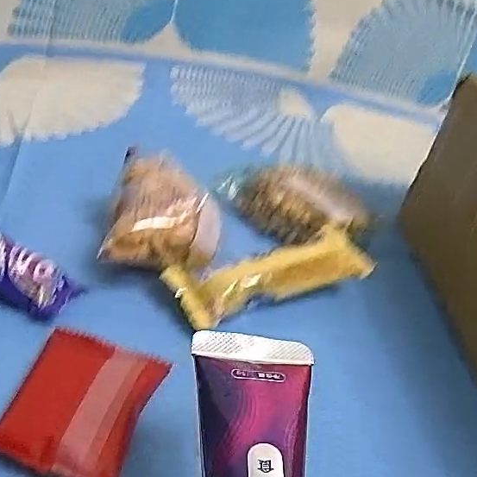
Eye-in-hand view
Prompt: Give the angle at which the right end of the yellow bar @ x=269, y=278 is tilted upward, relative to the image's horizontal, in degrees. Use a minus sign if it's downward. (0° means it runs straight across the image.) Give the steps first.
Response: Ends: right x=369, y=245; left x=170, y=313
Result: 19

